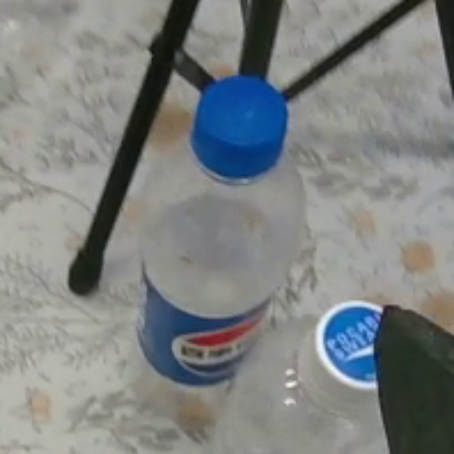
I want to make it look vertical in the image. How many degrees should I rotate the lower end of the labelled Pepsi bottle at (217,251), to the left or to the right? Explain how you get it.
Ends: lower (169,423); upper (265,80)
Result: Turn it right by 16 degrees

